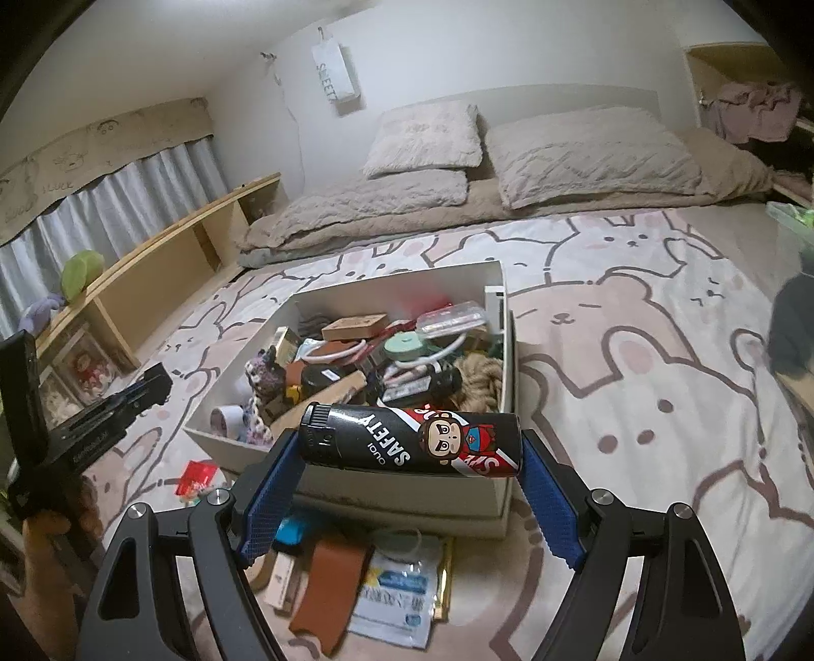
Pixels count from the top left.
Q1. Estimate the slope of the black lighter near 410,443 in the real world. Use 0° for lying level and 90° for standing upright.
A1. 16 degrees.

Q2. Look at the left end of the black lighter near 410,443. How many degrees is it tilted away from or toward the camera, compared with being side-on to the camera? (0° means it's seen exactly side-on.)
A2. 3 degrees away.

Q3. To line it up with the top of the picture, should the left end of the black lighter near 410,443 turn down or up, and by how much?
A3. Turn it 5 degrees down.

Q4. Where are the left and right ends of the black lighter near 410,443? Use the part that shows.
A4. 299,429 and 522,448

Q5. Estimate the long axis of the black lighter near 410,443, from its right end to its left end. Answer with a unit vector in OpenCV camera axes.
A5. [-0.99, -0.06, 0.08]

